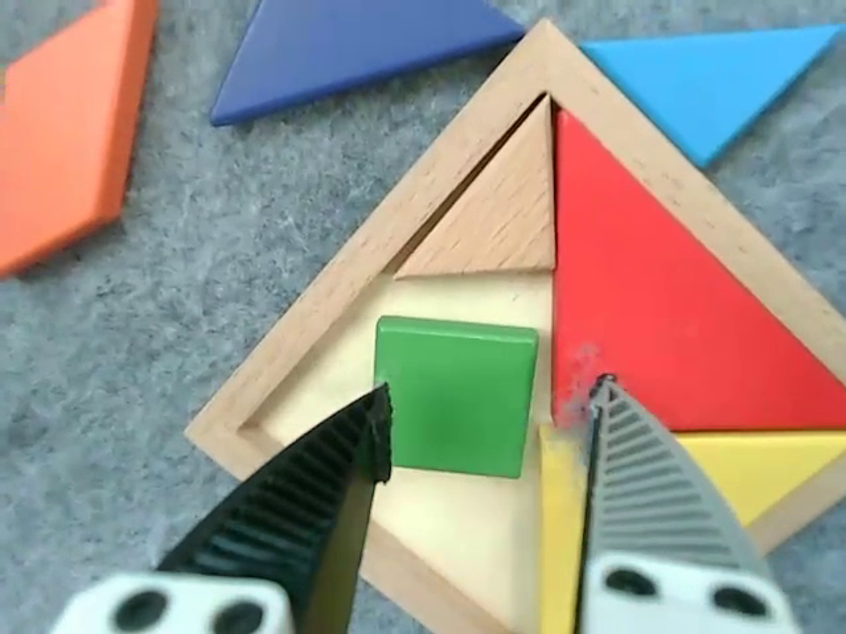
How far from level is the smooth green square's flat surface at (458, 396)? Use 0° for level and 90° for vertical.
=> 2 deg
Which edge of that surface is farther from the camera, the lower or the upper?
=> lower
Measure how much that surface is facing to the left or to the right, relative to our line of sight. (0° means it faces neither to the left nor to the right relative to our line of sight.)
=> left by 4 deg
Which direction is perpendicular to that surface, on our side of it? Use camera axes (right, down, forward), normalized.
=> (-0.11, 0.28, -0.95)
